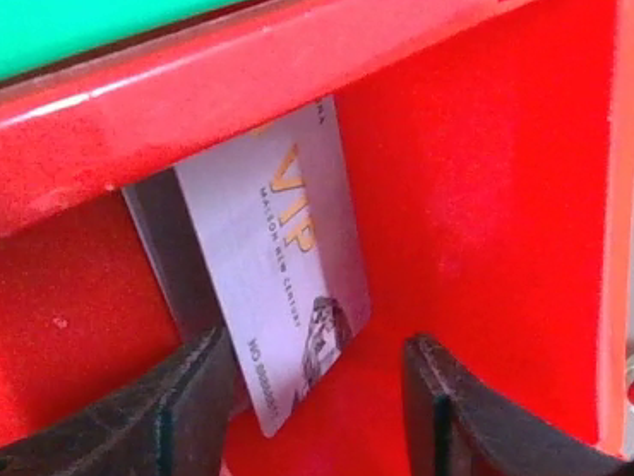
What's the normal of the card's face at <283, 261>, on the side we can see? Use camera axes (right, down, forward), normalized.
x=0.71, y=0.23, z=-0.66
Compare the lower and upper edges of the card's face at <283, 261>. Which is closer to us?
Upper.
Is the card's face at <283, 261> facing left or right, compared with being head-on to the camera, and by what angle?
45 degrees right.
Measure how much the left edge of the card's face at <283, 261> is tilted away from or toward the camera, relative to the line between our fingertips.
47 degrees toward.
